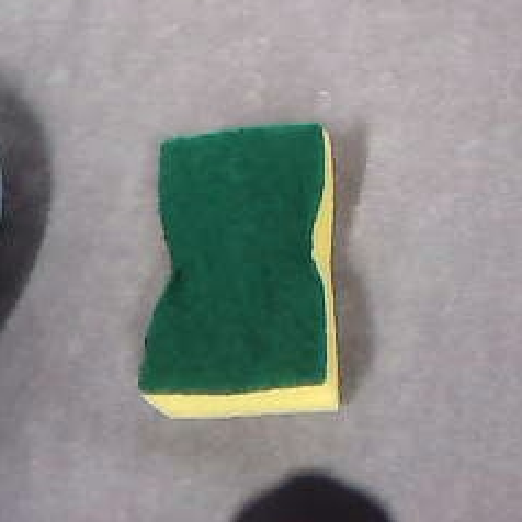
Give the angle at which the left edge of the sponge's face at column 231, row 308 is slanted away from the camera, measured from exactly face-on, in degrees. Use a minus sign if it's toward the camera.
16
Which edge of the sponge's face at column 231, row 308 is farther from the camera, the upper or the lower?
The upper edge.
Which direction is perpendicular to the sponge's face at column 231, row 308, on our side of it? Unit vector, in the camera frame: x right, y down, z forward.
[-0.25, -0.32, -0.91]
